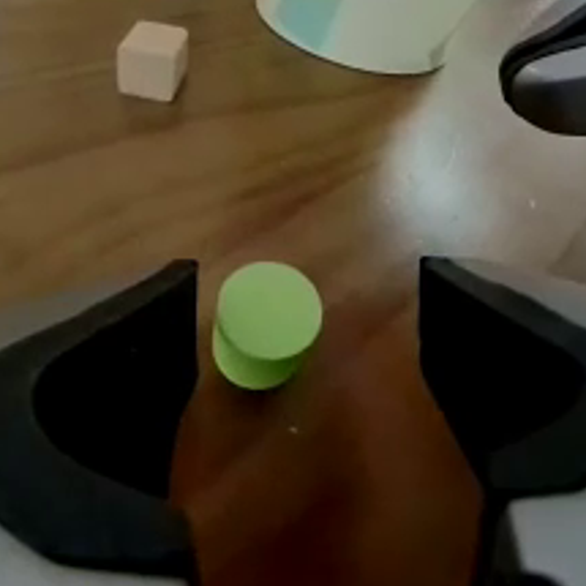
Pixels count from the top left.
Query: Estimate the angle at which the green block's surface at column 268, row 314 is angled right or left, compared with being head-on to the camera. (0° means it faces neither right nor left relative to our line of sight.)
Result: right by 8 degrees
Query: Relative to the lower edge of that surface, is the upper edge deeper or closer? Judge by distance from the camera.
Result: deeper
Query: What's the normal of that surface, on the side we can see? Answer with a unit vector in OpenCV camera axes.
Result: (0.19, -0.35, -0.92)
